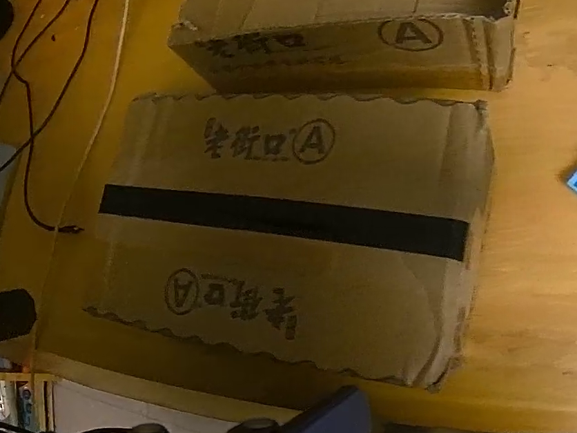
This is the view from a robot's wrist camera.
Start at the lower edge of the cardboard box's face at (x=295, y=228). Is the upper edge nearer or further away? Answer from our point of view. Further away
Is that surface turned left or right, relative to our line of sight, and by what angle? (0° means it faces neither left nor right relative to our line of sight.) Left by 26°
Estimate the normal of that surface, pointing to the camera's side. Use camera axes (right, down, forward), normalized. [-0.44, -0.23, -0.87]
